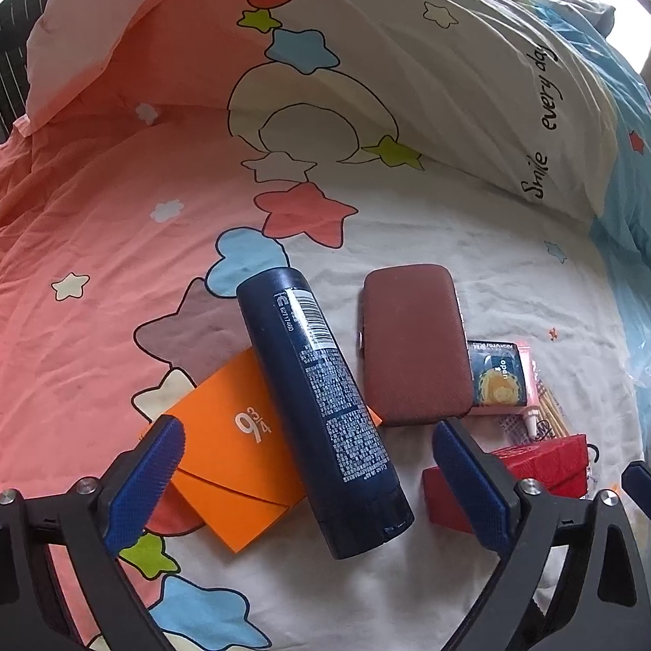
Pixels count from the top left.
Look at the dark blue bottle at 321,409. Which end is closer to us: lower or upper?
lower
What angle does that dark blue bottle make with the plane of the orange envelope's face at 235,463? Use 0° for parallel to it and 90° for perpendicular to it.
0 degrees
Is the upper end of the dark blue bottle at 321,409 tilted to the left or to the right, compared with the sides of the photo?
left
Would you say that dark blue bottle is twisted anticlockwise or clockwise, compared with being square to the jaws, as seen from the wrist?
anticlockwise
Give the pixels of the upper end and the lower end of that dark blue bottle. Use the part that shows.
266,270 and 378,546
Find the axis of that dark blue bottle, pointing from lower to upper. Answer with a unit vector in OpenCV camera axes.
(-0.38, -0.85, 0.37)
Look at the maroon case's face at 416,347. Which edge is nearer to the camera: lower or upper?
lower
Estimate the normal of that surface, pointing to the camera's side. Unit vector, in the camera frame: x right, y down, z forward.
(-0.23, -0.51, -0.83)
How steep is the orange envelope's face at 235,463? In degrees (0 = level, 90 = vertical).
0 degrees
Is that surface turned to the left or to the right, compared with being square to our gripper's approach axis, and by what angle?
right by 6 degrees
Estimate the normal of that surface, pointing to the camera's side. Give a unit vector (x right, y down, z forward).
(0.14, -0.45, -0.88)
